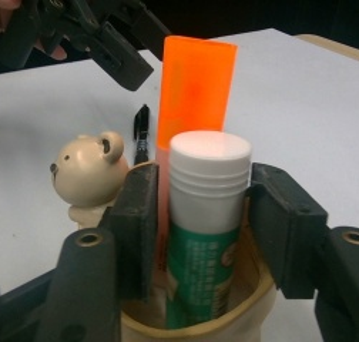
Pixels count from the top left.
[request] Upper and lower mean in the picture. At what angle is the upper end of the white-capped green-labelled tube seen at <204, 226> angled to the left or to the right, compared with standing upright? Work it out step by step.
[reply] Ends: upper <214, 131>; lower <193, 331>
Axis, lower to upper (right, down, forward): [0.06, -0.93, -0.38]
Up: [-0.03, -0.78, -0.63]
Result: To the right by 4 deg.
